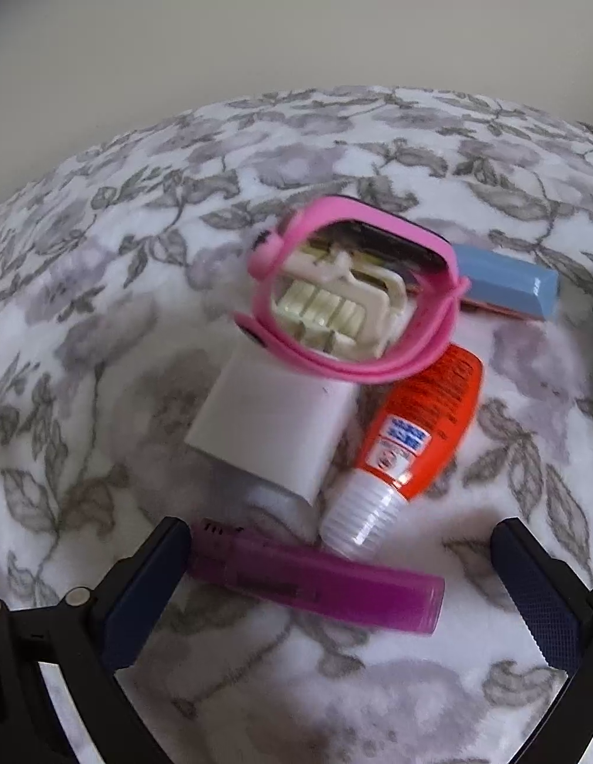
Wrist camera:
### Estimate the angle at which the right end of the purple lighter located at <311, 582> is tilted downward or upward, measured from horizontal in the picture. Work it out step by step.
Ends: right <440, 609>; left <187, 541>
Result: down by 15°

